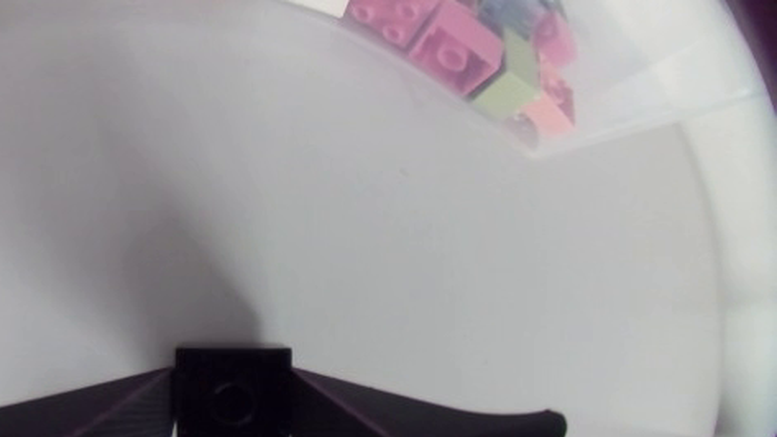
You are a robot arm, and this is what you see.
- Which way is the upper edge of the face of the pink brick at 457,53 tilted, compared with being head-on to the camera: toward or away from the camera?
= toward the camera
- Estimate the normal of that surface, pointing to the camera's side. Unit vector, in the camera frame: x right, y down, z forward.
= (-0.38, 0.83, -0.40)
